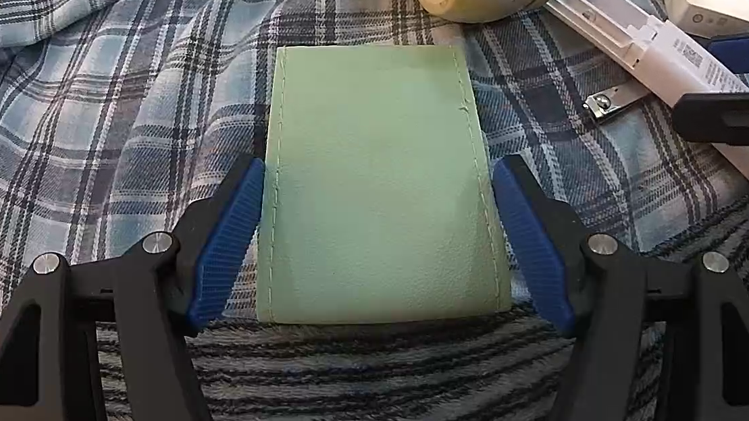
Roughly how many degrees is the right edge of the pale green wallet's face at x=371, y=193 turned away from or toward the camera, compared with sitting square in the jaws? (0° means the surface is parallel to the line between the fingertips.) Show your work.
Normal (right, down, forward): x=0.04, y=-0.32, z=-0.95
Line between the fingertips: x=1.00, y=0.00, z=0.00
Result: away from the camera by 2°

